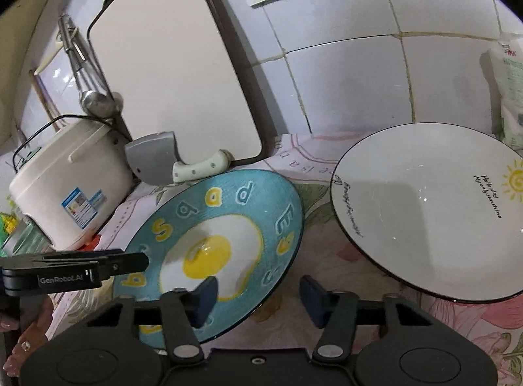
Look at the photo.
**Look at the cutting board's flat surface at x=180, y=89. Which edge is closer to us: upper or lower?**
upper

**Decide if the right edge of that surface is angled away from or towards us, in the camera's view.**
towards

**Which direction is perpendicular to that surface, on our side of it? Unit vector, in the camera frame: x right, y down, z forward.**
x=-0.41, y=0.53, z=-0.75

